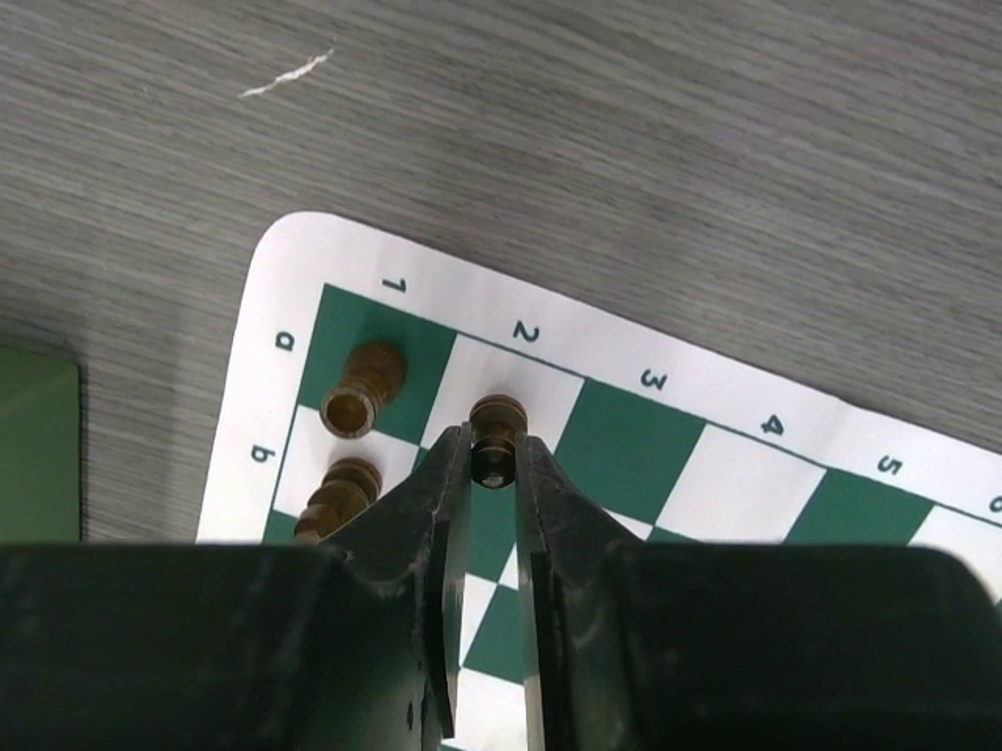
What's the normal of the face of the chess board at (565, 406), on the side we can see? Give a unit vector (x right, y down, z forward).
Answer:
(-0.04, 0.34, -0.94)
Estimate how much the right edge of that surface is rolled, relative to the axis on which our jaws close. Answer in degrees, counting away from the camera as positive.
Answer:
-2
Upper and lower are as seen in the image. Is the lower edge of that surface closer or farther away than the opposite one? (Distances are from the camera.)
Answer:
farther away
